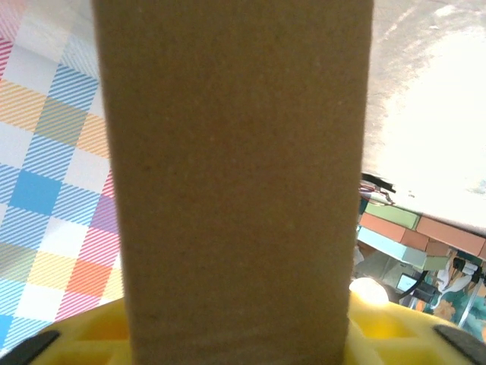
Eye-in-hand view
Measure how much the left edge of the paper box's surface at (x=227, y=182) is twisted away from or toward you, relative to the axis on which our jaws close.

Toward by 6°

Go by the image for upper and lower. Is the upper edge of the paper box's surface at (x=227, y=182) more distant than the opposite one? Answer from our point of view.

No

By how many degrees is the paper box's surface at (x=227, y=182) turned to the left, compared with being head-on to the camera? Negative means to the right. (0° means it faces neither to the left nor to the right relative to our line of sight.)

-3

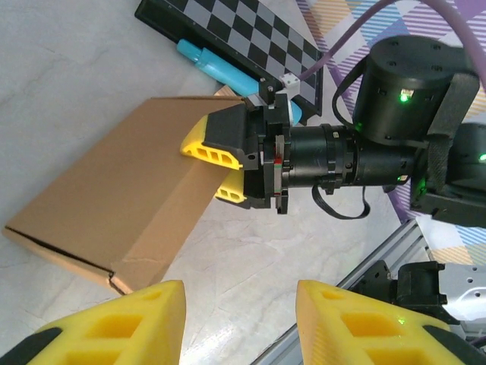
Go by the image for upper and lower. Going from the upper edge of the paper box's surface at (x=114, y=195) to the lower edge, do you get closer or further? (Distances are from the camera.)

Closer

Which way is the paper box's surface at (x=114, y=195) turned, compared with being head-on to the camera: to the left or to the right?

Left

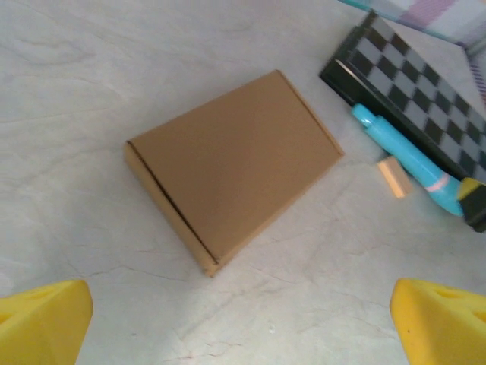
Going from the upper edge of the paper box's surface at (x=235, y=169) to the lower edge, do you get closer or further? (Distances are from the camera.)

Closer

